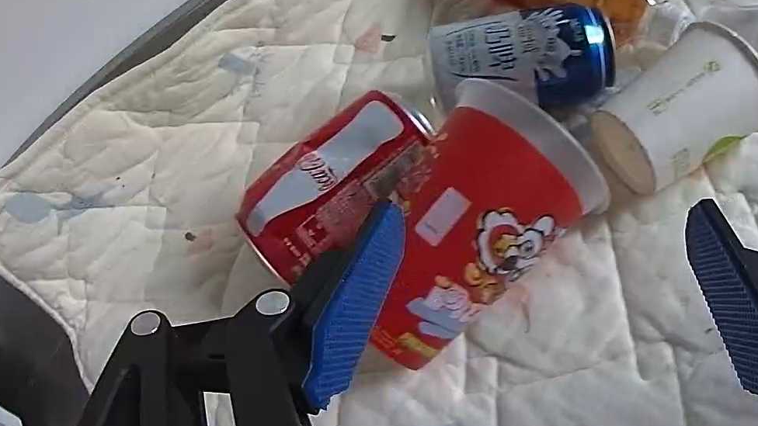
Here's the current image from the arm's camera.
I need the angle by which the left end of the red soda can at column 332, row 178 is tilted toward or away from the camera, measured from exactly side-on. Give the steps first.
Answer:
Ends: left column 255, row 254; right column 412, row 103
Axis, right to left (right, down, forward): [-0.70, 0.70, -0.13]
Result: toward the camera by 6°
